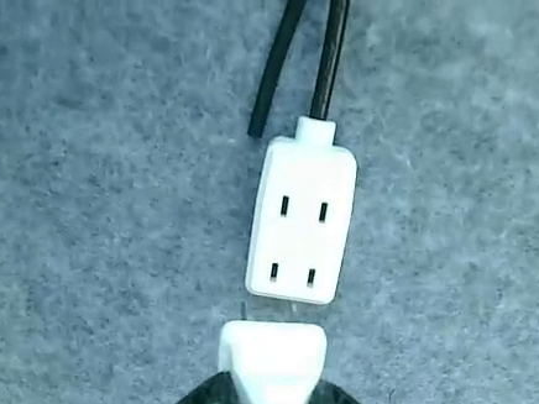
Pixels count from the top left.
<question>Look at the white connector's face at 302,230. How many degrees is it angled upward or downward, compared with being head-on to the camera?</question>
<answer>down by 14°</answer>
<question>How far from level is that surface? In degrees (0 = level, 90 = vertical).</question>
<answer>4°</answer>
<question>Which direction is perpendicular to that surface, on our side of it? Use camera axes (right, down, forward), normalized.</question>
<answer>x=-0.03, y=0.19, z=-0.98</answer>
